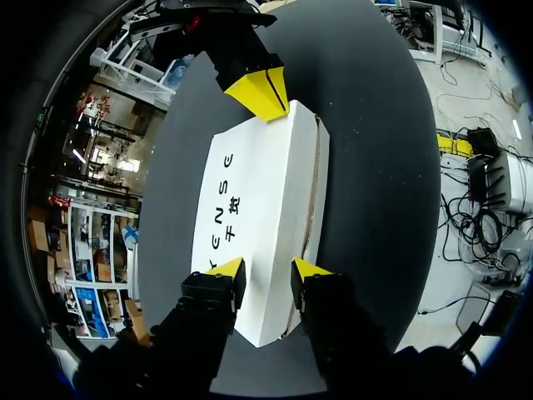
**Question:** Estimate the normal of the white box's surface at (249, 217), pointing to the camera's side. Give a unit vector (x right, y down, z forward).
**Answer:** (-0.68, -0.18, -0.71)

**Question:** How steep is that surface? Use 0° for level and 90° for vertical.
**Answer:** 9°.

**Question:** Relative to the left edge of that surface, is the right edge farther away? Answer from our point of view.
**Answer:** No.

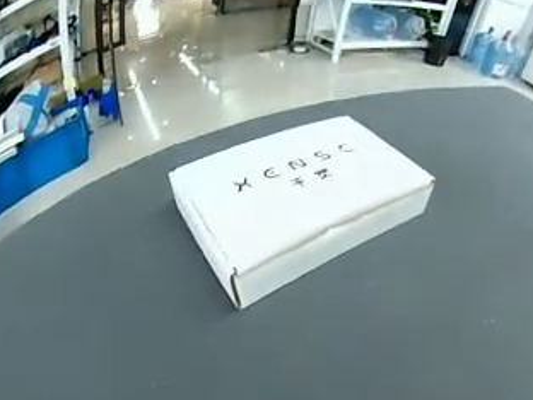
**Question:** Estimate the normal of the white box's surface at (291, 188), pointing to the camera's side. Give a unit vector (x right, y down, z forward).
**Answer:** (-0.03, -0.75, -0.66)

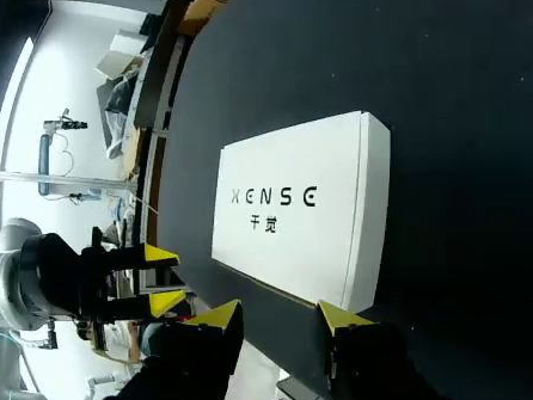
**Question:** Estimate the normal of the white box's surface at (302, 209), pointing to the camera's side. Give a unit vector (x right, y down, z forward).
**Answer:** (-0.78, -0.11, -0.61)

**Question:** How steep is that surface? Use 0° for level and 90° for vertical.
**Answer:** 1°.

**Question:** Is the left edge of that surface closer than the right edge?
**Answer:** No.

